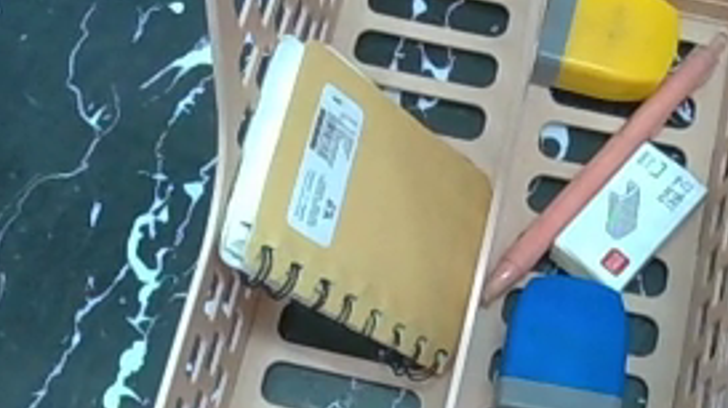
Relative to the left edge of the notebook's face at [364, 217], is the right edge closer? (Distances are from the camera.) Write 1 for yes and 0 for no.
0
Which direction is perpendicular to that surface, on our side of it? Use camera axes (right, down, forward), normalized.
[0.70, -0.10, -0.70]
